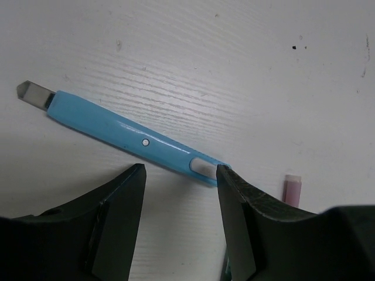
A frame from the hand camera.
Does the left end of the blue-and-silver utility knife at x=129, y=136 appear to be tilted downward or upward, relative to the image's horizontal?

Upward.

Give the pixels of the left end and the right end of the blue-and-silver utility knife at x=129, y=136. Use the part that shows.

x=17, y=87 and x=221, y=175

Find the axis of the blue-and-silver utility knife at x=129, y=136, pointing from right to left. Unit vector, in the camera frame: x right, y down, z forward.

x=-0.86, y=-0.40, z=-0.32

